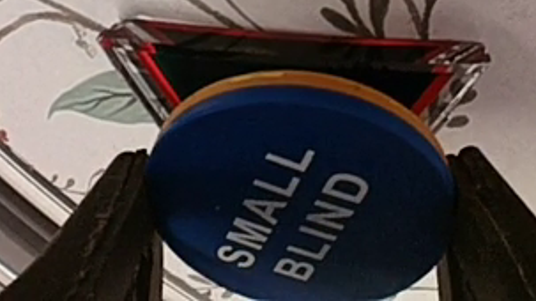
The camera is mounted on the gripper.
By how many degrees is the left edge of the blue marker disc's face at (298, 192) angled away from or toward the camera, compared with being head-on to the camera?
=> Away from the camera by 7°
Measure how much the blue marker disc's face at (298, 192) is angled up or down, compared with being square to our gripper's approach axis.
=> Up by 16°
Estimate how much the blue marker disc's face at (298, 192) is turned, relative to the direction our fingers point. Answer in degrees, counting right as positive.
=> -6
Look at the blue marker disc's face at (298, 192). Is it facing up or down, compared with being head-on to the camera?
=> Down
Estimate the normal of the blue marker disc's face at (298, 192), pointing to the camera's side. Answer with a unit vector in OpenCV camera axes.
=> (-0.14, 0.58, -0.80)
